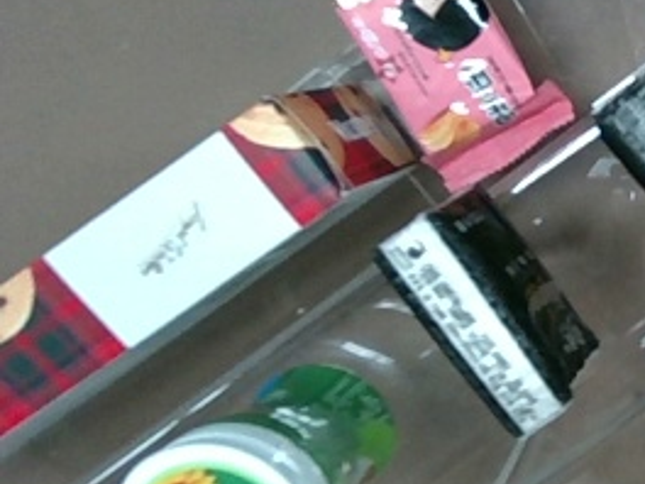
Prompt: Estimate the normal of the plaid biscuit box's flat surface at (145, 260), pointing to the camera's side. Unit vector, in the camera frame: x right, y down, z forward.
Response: [-0.36, 0.19, -0.91]

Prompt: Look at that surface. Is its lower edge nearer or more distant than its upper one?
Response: More distant.

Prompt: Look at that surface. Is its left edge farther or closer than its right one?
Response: Farther.

